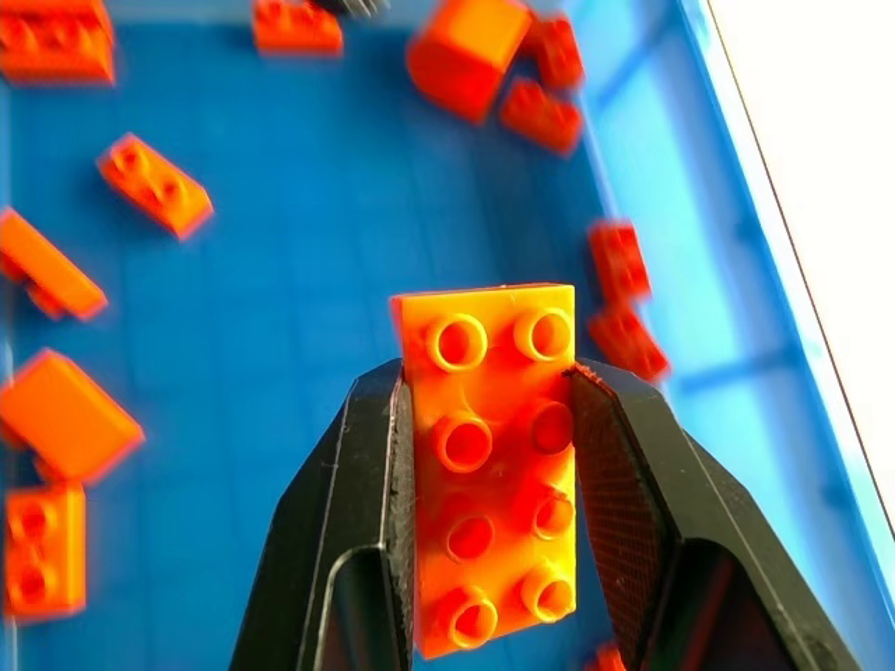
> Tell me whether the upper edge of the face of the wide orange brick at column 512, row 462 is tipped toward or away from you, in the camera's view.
Toward me.
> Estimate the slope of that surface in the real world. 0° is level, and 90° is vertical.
21°.
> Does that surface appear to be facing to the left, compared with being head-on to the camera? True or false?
False.
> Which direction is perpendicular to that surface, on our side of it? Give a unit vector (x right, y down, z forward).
x=0.16, y=0.08, z=-0.98
